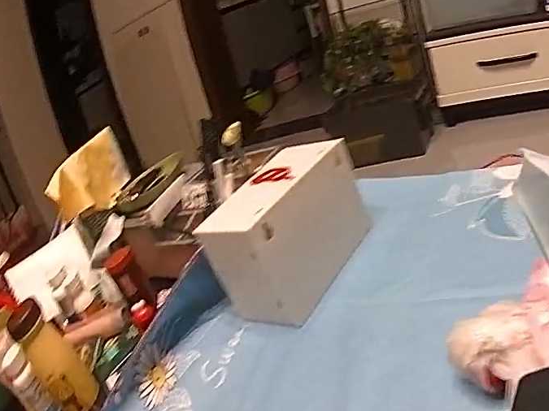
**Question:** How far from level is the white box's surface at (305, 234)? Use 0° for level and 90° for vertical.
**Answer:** 89°

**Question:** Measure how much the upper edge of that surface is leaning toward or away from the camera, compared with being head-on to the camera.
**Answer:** Away by 1°

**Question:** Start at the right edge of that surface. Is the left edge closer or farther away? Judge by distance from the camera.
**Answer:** Closer

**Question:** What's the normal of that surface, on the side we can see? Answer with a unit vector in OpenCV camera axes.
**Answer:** x=0.68, y=-0.04, z=-0.73

